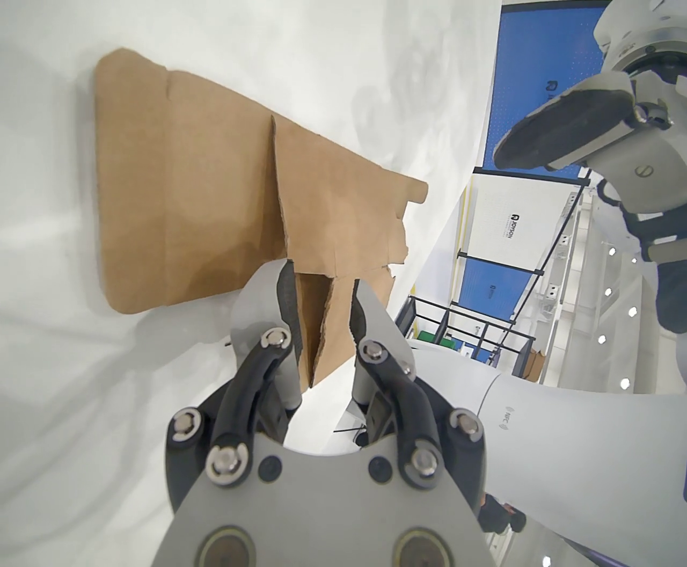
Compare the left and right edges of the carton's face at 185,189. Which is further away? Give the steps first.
Normal (right, down, forward): x=0.83, y=0.30, z=-0.47
Result: the right edge
